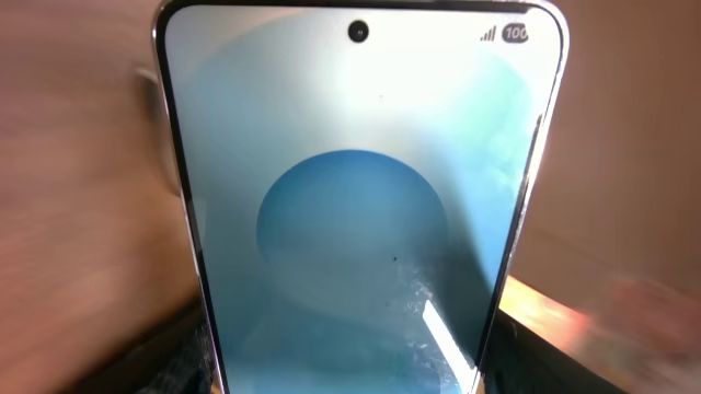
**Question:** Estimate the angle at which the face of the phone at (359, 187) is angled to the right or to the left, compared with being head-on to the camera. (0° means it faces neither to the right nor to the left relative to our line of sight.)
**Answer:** 0°

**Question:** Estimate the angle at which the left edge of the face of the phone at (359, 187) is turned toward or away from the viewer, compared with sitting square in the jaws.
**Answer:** 1° away from the viewer

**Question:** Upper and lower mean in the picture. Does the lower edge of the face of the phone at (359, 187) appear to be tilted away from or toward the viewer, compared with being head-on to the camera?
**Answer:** away from the viewer

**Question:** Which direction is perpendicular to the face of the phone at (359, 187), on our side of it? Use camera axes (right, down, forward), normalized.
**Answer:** [-0.02, 0.37, -0.93]

